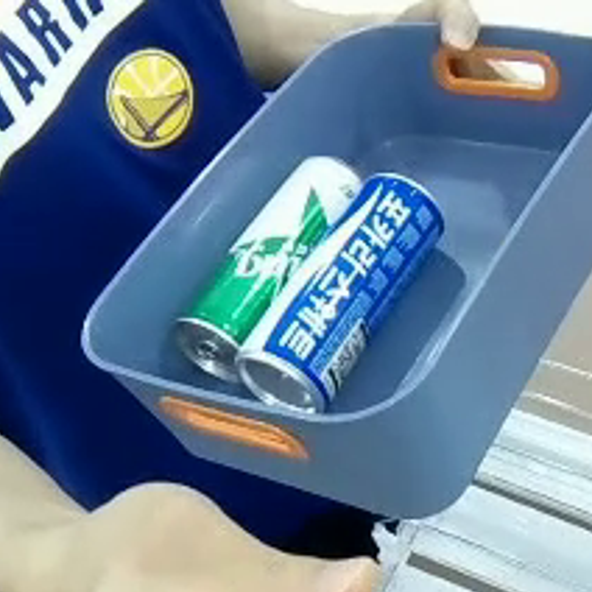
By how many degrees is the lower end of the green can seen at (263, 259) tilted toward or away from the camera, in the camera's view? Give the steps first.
Ends: lower (190, 361); upper (340, 160)
Axis, upper to lower (right, down, forward): (-0.49, 0.72, -0.49)
Result: Toward by 31 degrees
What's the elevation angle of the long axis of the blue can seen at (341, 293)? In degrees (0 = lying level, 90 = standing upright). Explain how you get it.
Ends: upper (418, 185); lower (268, 403)
Axis, lower to upper (right, down, forward): (0.50, -0.73, 0.46)
Up: (-0.32, -0.63, -0.71)
Result: 1 degree
